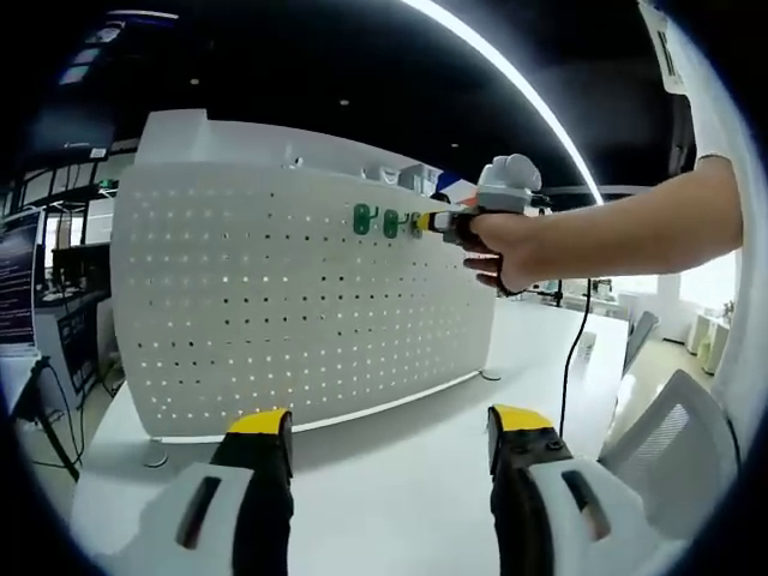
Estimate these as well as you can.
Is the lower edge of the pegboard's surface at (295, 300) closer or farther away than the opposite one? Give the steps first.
Normal (right, down, forward): [0.55, 0.13, -0.82]
Result: farther away
